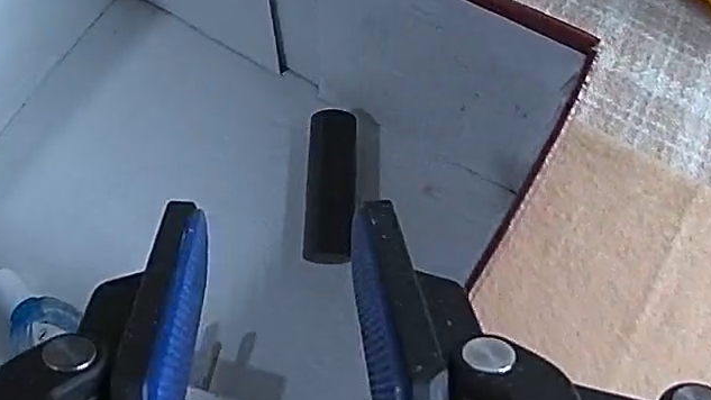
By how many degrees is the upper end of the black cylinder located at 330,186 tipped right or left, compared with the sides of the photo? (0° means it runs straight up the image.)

6 degrees right

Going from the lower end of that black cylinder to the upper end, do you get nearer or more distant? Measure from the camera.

more distant

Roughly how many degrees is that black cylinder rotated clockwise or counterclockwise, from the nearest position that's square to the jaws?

9 degrees clockwise

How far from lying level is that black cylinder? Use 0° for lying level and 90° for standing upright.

4 degrees

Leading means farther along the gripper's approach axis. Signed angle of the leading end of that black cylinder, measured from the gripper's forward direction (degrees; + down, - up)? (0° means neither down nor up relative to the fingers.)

-48

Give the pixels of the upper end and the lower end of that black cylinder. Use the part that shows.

338,108 and 322,264

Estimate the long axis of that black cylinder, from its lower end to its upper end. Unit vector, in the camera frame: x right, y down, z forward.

x=0.08, y=-0.96, z=0.26

